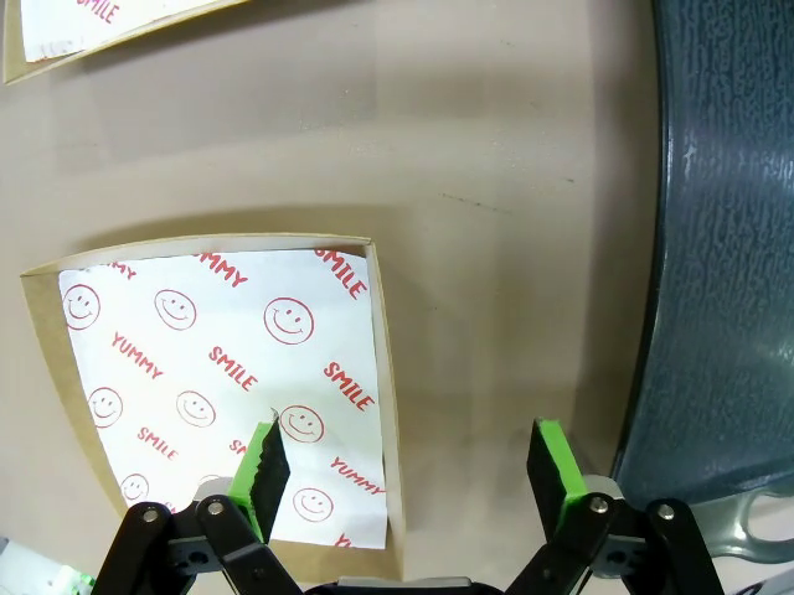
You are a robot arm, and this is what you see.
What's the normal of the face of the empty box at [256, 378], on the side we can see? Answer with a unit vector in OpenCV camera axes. [-0.07, 0.36, -0.93]
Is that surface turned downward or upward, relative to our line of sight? down
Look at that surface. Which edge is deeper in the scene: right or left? left
